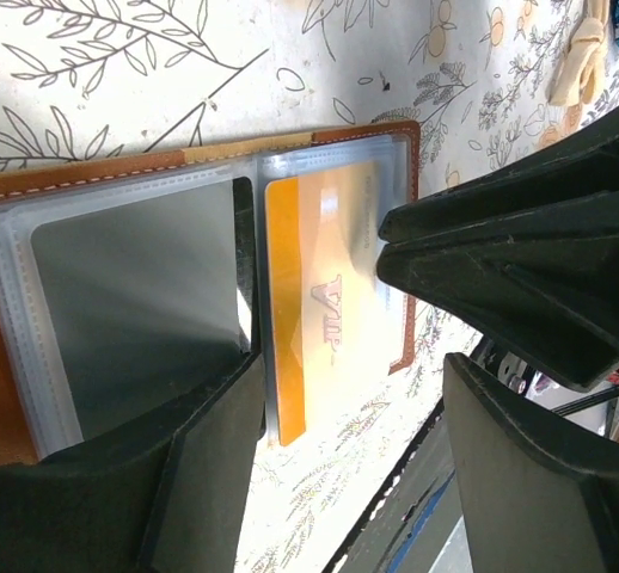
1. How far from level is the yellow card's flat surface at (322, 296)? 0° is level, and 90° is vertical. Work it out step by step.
Normal (right, down, forward): x=0.71, y=0.26, z=-0.65
Up: x=0.70, y=0.28, z=-0.66
Result: 1°
